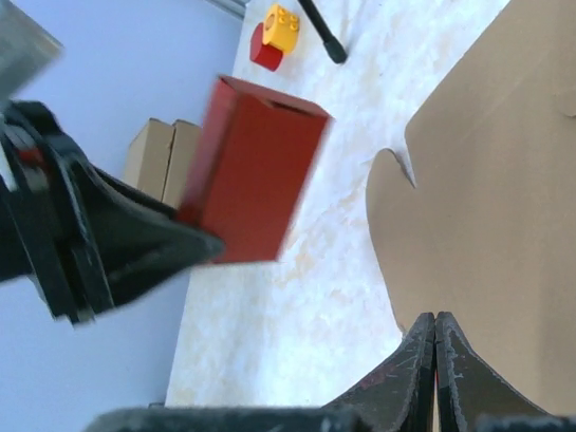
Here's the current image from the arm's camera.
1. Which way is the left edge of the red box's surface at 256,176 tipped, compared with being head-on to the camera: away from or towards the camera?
Towards.
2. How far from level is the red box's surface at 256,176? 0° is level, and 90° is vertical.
83°.
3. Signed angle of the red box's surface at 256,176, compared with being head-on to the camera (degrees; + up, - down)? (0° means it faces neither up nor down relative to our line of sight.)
-24
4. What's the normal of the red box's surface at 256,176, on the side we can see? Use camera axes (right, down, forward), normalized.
[0.39, 0.45, -0.81]
